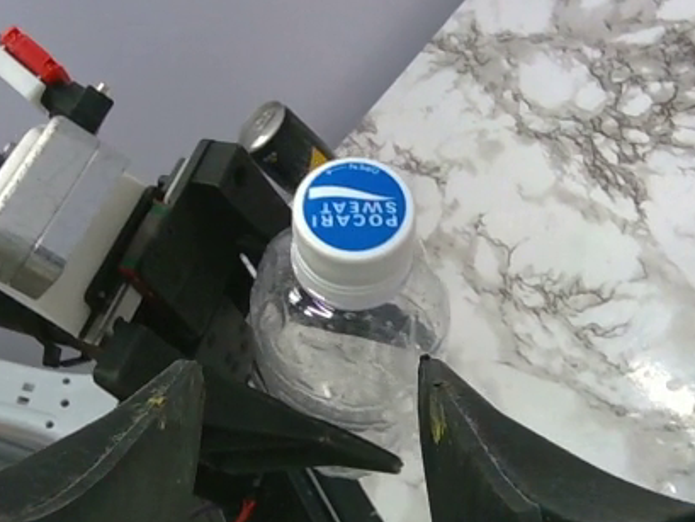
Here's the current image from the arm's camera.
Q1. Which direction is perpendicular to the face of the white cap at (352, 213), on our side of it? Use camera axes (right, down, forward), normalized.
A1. x=0.05, y=-0.39, z=-0.92

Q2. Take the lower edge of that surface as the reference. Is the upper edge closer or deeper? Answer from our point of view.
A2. Deeper.

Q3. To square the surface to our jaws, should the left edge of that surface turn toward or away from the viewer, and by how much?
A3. Turn it 2° away from the viewer.

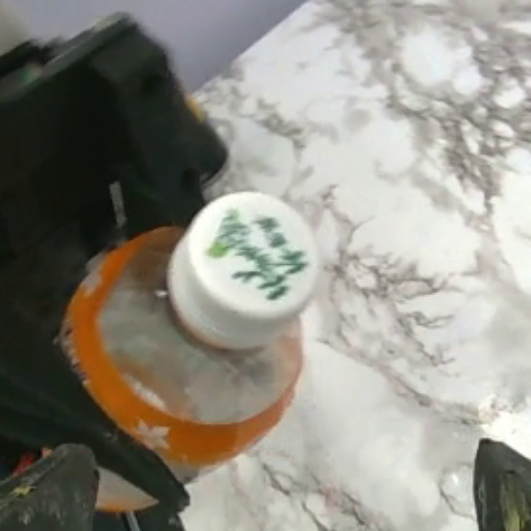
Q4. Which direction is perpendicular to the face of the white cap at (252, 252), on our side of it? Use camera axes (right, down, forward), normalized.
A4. x=0.27, y=-0.40, z=-0.87

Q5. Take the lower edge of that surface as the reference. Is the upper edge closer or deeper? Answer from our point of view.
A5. Deeper.

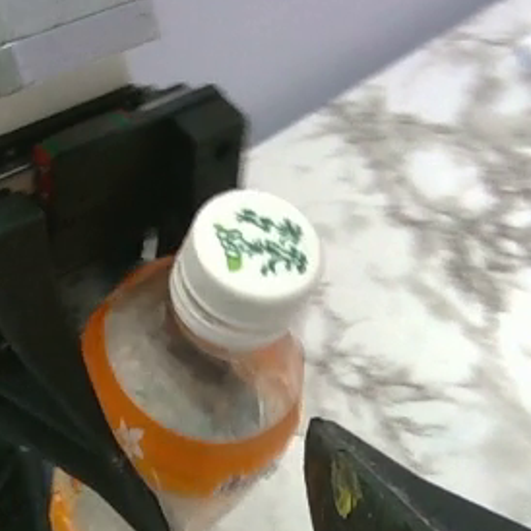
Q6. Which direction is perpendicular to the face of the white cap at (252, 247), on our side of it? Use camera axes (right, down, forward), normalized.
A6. x=0.26, y=-0.54, z=-0.80

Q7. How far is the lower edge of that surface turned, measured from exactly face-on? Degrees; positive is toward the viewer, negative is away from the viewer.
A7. 35

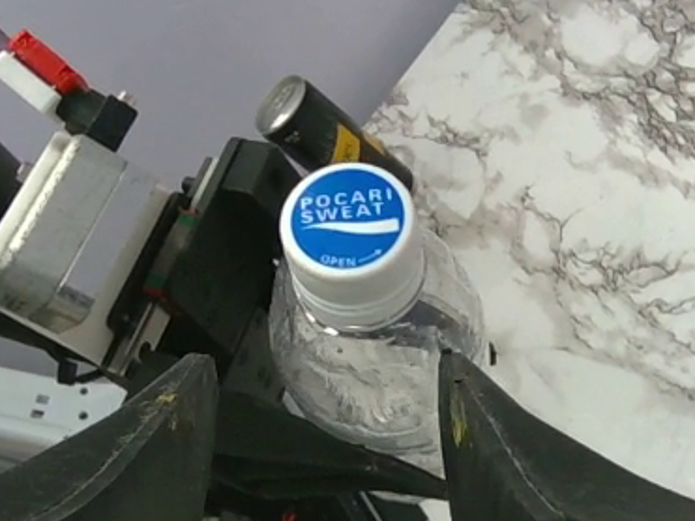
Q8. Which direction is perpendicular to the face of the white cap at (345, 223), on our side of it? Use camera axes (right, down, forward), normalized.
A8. x=-0.12, y=-0.40, z=-0.91

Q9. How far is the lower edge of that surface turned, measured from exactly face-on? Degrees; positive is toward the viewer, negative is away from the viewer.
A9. 26

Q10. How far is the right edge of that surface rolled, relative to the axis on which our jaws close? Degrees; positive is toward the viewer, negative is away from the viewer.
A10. 6

